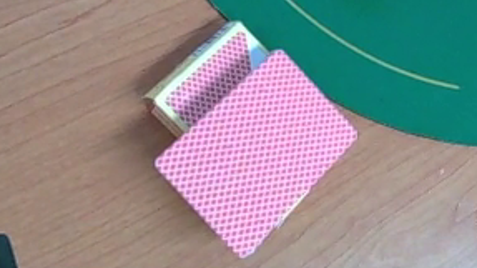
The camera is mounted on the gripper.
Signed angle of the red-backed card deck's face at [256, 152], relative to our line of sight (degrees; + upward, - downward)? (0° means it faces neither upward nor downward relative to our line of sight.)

8

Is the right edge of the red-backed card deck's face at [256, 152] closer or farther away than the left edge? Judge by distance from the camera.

Farther away

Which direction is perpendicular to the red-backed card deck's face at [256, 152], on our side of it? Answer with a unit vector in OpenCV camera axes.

(0.24, -0.15, -0.96)

